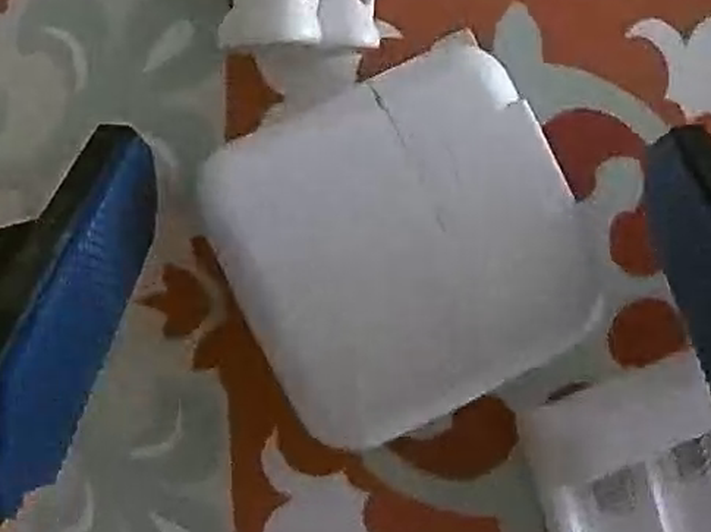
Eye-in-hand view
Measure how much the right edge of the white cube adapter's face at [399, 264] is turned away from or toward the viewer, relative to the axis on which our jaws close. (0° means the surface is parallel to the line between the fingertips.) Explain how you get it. Normal (right, down, forward): [0.08, 0.13, -0.99]
Line between the fingertips: [1.00, 0.01, -0.03]
Result: 7° away from the viewer
